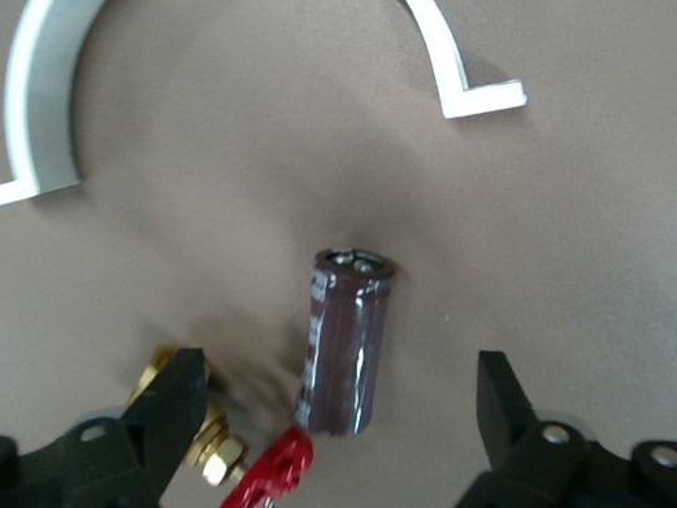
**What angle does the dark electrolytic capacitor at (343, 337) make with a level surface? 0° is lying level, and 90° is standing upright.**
4 deg

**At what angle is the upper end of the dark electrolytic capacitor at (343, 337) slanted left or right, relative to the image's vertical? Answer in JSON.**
{"direction": "right", "degrees": 8}

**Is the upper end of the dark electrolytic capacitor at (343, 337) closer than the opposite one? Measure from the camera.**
yes

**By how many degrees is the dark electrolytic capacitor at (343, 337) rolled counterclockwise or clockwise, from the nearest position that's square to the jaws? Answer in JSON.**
{"direction": "clockwise", "degrees": 10}

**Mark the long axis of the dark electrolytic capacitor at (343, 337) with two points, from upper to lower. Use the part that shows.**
(357, 249) and (329, 434)

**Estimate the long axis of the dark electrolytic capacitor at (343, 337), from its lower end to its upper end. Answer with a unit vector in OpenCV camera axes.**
x=0.14, y=-0.96, z=-0.24

